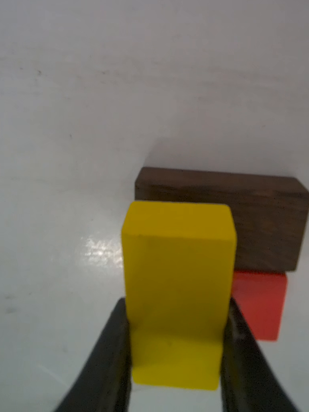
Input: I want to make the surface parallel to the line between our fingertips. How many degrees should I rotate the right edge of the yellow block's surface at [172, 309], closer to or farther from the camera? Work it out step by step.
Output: Normal (right, down, forward): [-0.11, 0.51, -0.85]
Line between the fingertips: [1.00, 0.00, -0.06]
Result: Turn it 4 degrees farther from the camera.
